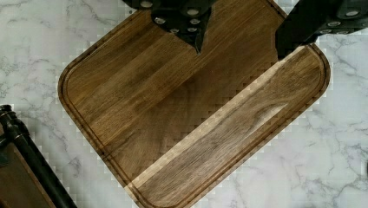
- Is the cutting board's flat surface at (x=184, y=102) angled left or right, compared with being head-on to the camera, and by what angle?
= left by 3°
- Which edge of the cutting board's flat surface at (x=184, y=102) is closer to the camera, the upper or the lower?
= the lower edge
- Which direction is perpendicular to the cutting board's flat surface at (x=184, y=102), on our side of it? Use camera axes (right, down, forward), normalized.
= x=-0.05, y=-0.14, z=-0.99
